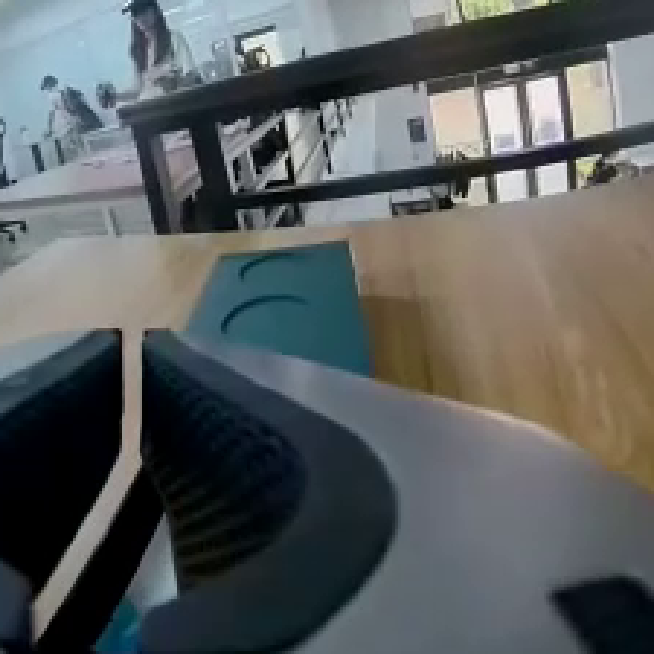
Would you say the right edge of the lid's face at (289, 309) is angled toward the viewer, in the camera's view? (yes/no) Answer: yes
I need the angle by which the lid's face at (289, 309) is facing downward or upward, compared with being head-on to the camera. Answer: 59 degrees upward
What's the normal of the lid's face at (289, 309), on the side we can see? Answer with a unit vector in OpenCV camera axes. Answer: [-0.08, -0.83, -0.56]
